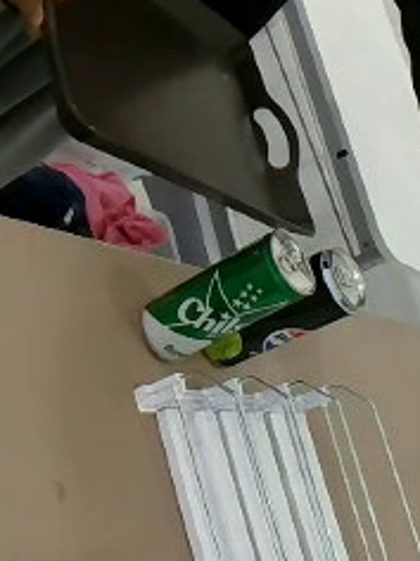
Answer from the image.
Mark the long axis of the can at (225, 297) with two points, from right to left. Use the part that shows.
(304, 255) and (147, 340)

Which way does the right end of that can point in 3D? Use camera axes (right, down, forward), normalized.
x=0.76, y=-0.42, z=-0.49

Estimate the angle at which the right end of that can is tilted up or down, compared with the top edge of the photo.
Up by 28°

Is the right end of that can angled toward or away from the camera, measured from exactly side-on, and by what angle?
Toward the camera by 29°

